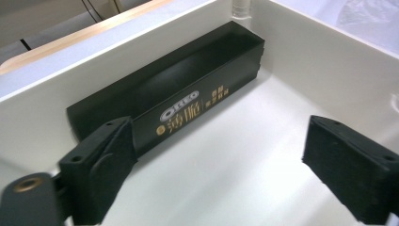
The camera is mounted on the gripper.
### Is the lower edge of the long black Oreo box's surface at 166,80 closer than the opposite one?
yes

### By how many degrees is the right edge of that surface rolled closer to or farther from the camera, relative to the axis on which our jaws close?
4° closer

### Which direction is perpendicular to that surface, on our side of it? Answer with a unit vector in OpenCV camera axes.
(-0.07, -0.56, -0.82)

